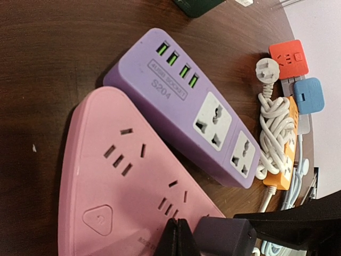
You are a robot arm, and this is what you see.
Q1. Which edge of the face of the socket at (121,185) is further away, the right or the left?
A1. Right

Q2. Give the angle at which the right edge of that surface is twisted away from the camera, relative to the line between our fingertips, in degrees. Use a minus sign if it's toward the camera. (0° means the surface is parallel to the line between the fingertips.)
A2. 42

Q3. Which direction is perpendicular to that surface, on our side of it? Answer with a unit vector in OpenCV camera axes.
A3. (0.64, -0.17, -0.75)

